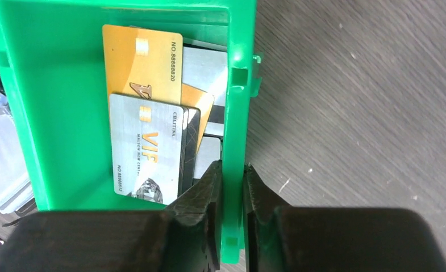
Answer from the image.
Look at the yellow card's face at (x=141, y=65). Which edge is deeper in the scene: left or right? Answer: left
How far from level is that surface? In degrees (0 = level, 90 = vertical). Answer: 0 degrees
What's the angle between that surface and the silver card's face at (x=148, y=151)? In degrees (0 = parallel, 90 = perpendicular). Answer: 1 degree
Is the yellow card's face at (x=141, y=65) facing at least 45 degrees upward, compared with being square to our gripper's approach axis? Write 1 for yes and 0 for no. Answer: 0
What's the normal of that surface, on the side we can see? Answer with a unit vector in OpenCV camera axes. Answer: [-0.18, 0.33, -0.93]
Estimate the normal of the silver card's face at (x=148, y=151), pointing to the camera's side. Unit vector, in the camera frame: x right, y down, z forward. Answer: [-0.18, 0.33, -0.93]
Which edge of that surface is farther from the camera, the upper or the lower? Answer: lower
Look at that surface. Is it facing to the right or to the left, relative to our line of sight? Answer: left
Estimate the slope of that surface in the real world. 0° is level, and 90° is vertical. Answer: 1 degree
